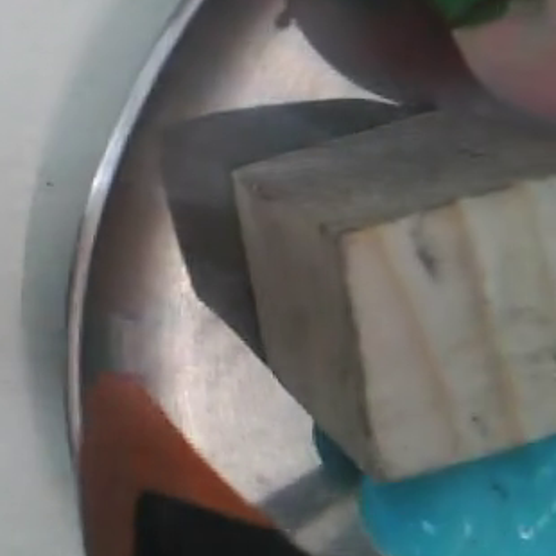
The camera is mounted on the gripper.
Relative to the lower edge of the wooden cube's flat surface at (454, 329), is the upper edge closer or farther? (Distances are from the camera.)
Closer.
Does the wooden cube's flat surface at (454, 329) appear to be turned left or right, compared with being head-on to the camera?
Right.
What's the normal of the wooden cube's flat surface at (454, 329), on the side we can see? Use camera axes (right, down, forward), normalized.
x=0.39, y=0.32, z=-0.87
